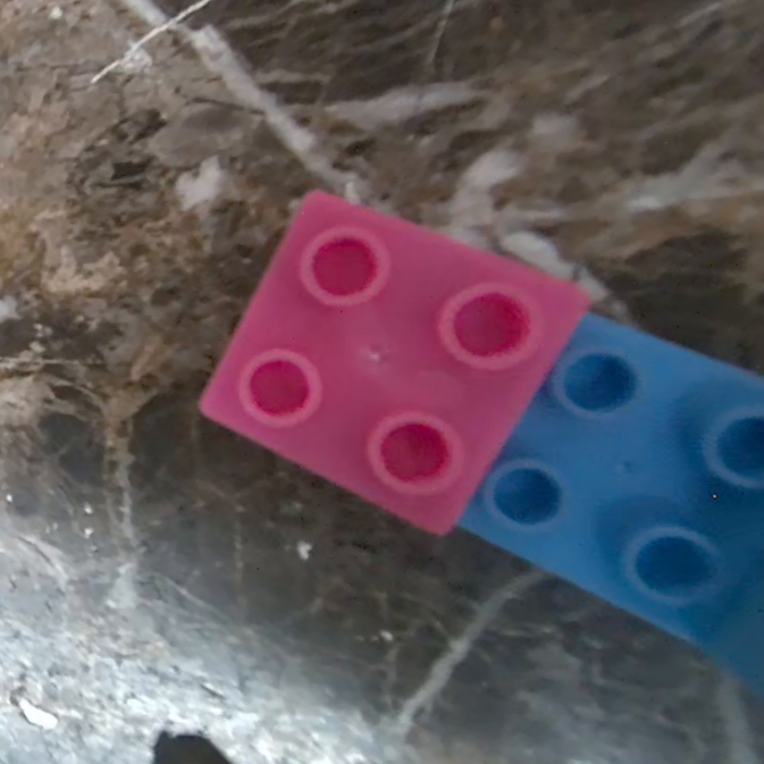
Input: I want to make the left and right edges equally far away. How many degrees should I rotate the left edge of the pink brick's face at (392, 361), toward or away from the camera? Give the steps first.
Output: Normal (right, down, forward): [0.10, 0.08, -0.99]
Result: turn it 6° away from the camera
